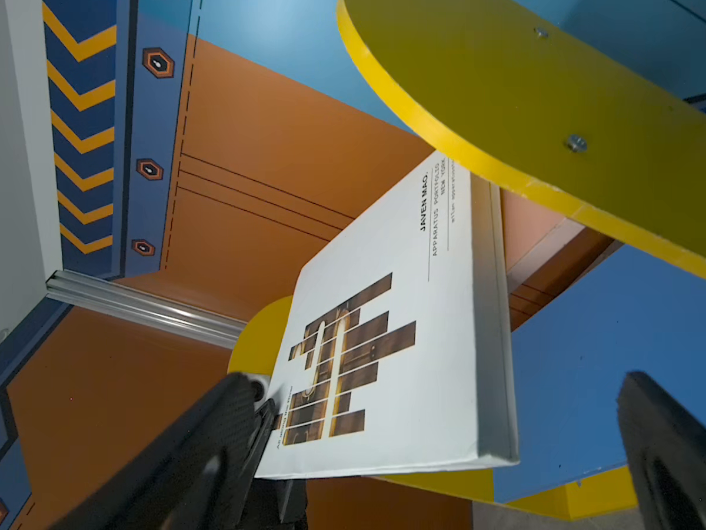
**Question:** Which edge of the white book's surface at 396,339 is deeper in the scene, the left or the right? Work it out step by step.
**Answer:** Normal (right, down, forward): (-0.88, -0.31, -0.35)
Result: the left edge

